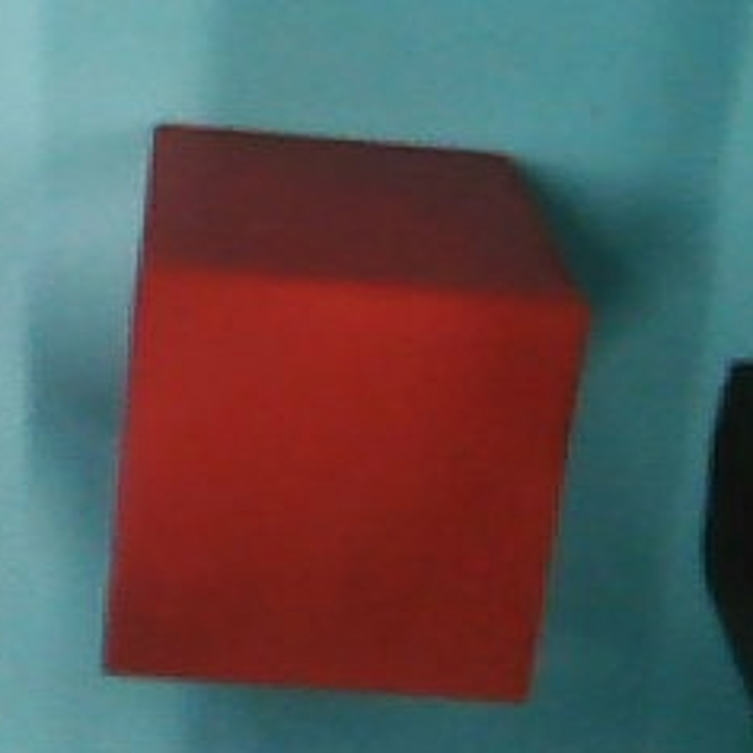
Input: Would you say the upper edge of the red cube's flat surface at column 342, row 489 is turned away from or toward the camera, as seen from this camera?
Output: toward the camera
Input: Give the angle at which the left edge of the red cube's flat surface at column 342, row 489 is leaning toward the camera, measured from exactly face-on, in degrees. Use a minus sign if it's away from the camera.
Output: 5
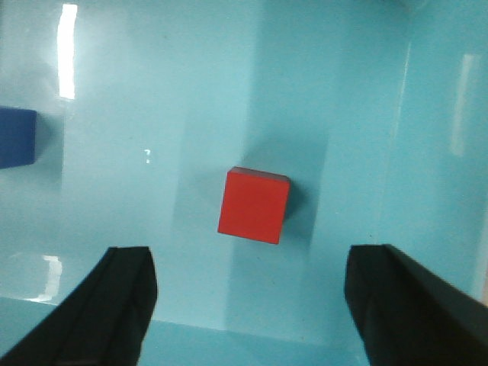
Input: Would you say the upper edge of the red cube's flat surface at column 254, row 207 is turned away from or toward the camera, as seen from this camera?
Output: toward the camera
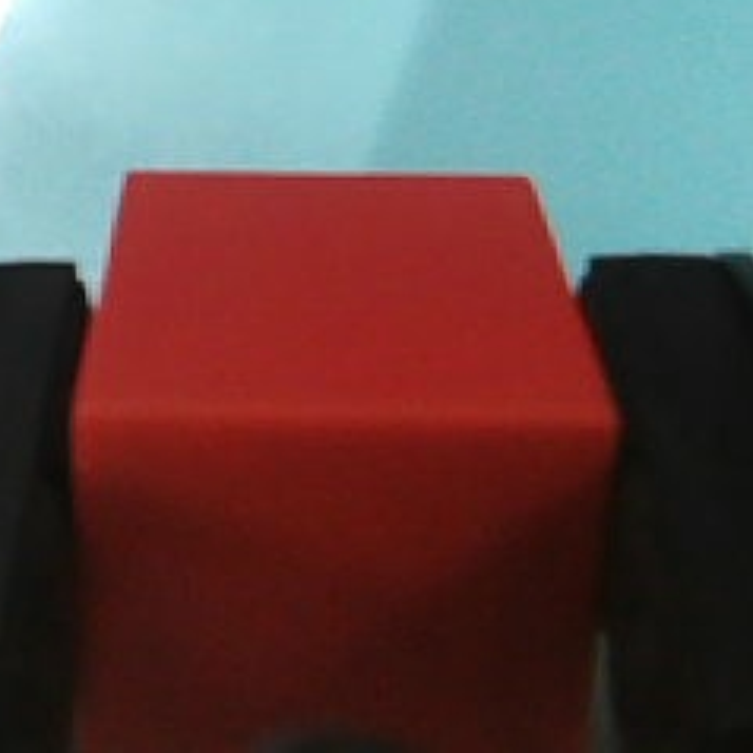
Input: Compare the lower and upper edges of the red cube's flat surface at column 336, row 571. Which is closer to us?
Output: the upper edge
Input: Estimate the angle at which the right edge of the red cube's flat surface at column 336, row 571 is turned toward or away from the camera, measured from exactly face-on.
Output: away from the camera by 4 degrees
